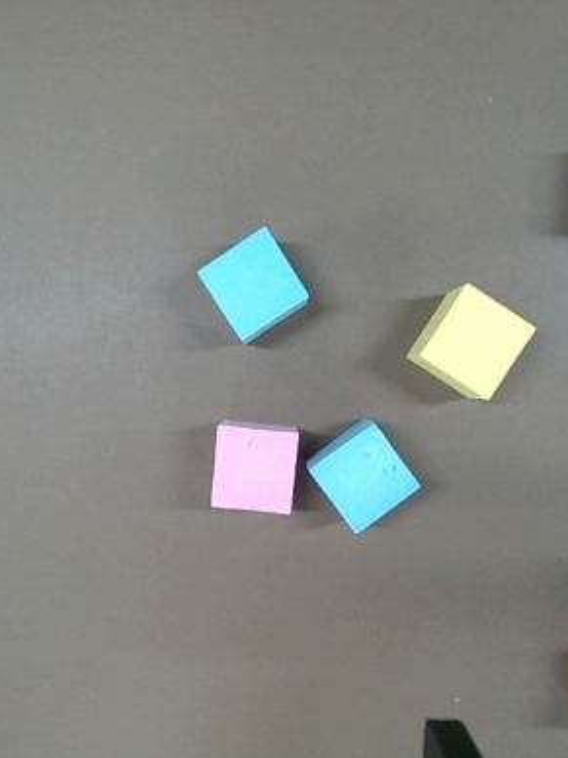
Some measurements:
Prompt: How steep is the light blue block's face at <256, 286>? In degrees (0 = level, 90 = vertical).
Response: 1 degree

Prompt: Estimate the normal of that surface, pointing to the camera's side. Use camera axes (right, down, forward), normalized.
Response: [0.02, 0.00, -1.00]

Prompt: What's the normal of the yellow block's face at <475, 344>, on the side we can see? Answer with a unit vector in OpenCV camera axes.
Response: [0.00, -0.01, -1.00]

